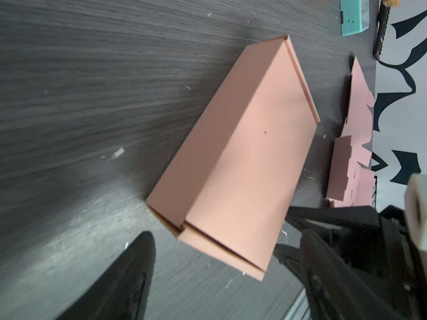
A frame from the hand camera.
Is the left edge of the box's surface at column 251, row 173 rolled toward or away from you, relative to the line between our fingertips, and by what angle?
toward me by 44 deg
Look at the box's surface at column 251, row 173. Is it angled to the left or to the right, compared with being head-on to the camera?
to the right
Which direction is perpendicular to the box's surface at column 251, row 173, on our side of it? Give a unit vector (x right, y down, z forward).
x=0.66, y=0.17, z=-0.73
